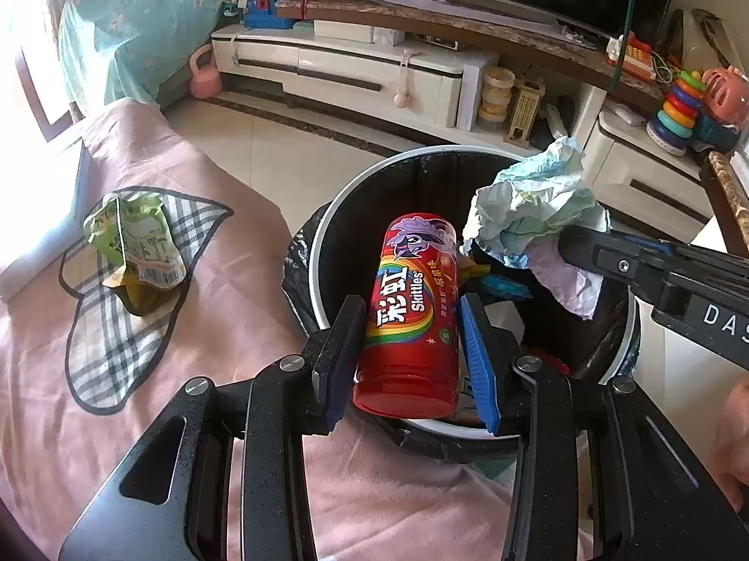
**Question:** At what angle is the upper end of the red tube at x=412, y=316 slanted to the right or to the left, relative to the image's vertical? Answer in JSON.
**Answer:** {"direction": "right", "degrees": 3}

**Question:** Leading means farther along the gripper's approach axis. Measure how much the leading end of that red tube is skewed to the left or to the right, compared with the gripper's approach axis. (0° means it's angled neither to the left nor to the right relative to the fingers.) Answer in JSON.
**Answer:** {"direction": "right", "degrees": 3}

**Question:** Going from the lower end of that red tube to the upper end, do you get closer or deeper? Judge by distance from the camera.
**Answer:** deeper

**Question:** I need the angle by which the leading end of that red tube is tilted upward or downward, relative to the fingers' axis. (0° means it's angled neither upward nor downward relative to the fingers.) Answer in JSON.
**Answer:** {"direction": "up", "degrees": 27}

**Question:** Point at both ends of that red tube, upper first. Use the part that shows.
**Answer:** x=417, y=212 and x=407, y=418

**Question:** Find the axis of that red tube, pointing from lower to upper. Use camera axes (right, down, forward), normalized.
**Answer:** [0.12, -0.79, 0.60]

